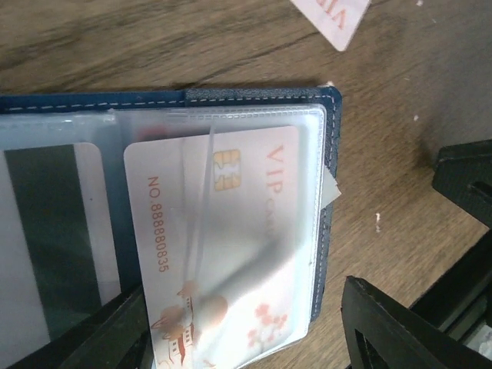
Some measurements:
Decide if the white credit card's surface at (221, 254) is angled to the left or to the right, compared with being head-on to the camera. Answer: right
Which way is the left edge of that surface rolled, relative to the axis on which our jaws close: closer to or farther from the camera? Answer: closer
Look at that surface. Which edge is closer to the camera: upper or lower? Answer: upper
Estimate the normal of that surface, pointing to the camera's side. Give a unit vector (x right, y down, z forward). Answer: x=0.47, y=0.24, z=-0.85
